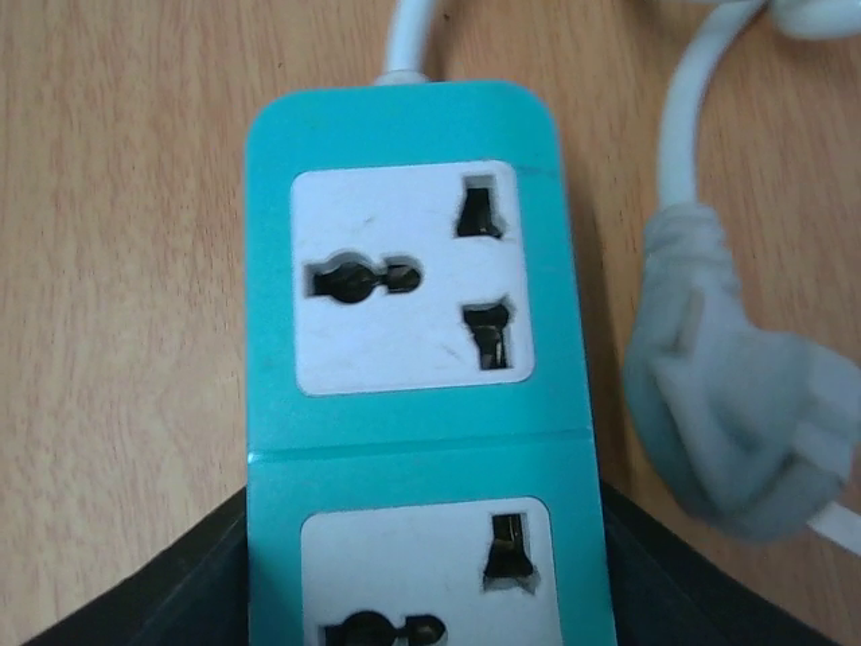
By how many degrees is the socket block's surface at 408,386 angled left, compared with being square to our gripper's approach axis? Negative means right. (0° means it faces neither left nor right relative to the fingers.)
-2
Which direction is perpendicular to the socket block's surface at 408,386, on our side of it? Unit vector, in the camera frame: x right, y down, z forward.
[0.02, -0.17, -0.98]
